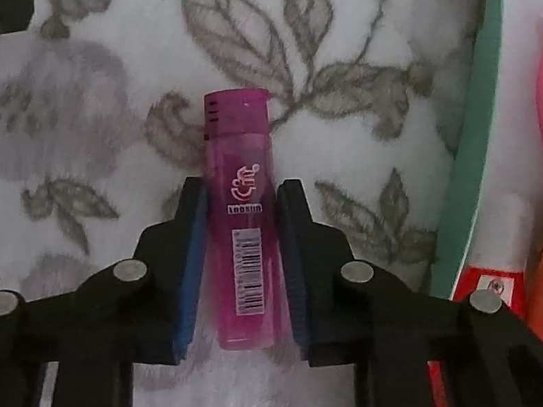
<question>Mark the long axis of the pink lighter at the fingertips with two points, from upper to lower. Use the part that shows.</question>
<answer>column 234, row 89 and column 251, row 350</answer>
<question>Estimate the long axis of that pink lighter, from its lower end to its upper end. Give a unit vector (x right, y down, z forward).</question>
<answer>x=-0.07, y=-1.00, z=-0.03</answer>
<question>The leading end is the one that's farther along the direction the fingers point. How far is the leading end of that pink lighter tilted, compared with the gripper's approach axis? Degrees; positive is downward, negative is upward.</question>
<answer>-60</answer>
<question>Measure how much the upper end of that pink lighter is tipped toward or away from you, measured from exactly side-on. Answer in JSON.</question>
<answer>{"direction": "toward", "degrees": 4}</answer>
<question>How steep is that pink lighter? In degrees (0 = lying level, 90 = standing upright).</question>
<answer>0°.</answer>
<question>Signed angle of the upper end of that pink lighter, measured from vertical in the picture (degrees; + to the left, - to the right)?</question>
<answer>4</answer>
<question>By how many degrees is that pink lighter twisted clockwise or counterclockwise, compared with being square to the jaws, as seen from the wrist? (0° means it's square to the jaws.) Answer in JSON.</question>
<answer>{"direction": "CCW", "degrees": 4}</answer>
